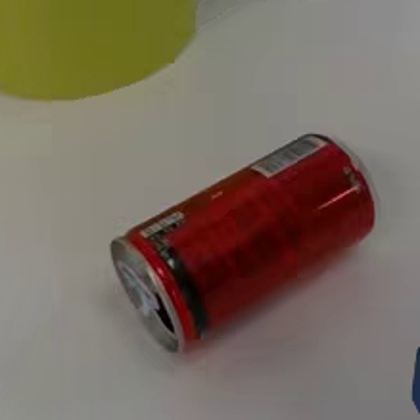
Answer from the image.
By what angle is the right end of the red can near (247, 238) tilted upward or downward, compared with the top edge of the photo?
Up by 32 degrees
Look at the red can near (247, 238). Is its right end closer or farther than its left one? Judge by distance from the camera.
Farther
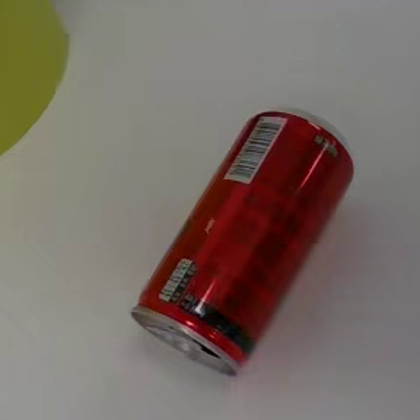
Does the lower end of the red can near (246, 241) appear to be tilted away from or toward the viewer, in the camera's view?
Toward
